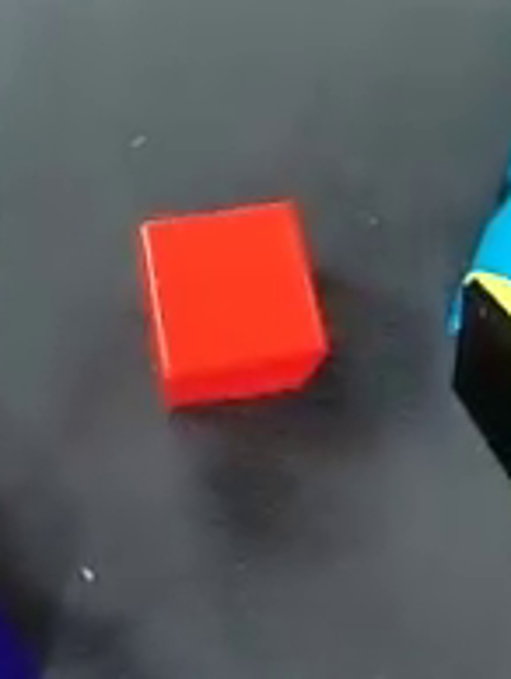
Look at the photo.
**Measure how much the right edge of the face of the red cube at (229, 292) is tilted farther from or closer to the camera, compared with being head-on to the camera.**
Farther by 2°

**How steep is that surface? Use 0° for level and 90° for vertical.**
2°

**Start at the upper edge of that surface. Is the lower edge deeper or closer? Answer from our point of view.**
Closer

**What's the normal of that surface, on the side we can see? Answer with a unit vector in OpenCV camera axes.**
x=0.07, y=-0.25, z=-0.96

